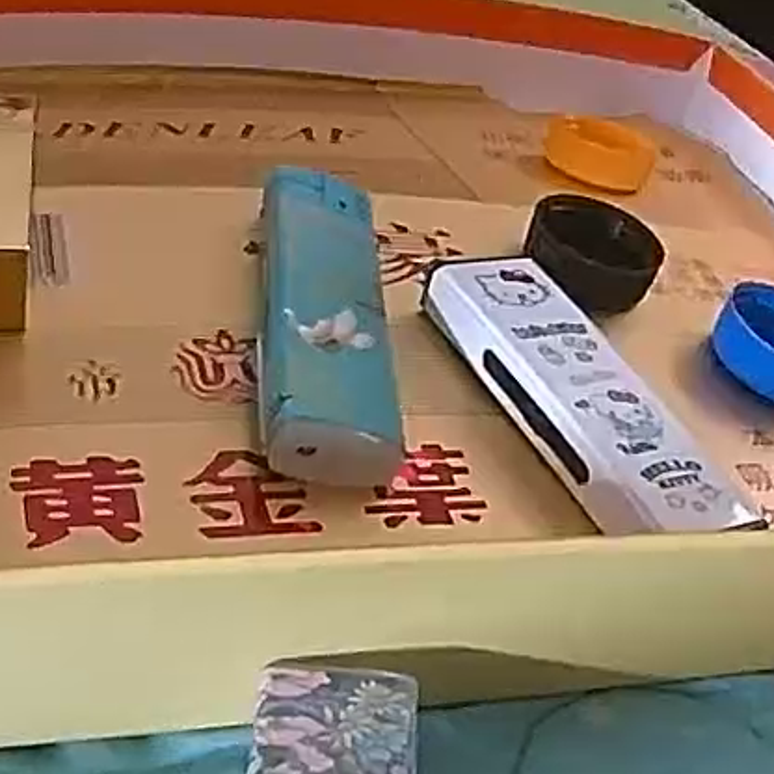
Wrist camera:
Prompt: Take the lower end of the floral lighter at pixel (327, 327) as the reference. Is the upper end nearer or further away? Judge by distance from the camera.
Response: further away

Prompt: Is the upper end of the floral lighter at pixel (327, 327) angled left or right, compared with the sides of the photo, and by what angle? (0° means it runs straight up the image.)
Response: left by 3°

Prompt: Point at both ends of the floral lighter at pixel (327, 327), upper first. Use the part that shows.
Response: (318, 165) and (334, 491)

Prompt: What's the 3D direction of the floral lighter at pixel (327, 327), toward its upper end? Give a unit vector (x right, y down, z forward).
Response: x=-0.06, y=-0.67, z=0.74

